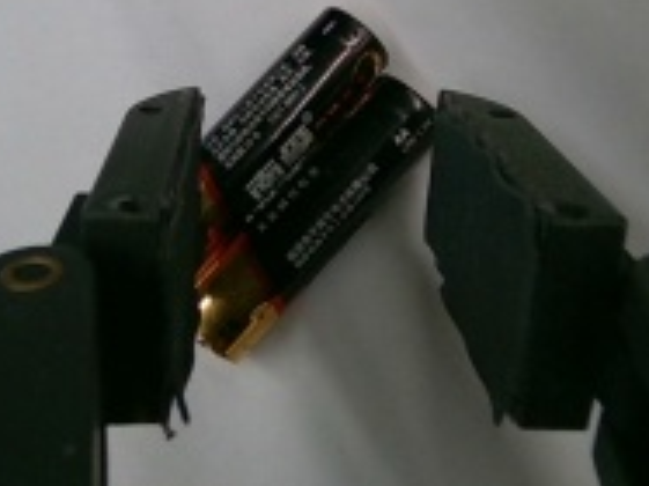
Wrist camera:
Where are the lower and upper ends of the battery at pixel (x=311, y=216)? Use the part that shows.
(x=198, y=337) and (x=421, y=97)
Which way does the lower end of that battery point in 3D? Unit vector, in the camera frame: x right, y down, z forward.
x=-0.68, y=0.73, z=0.03
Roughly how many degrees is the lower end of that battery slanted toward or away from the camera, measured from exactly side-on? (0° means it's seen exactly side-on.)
Away by 1 degree
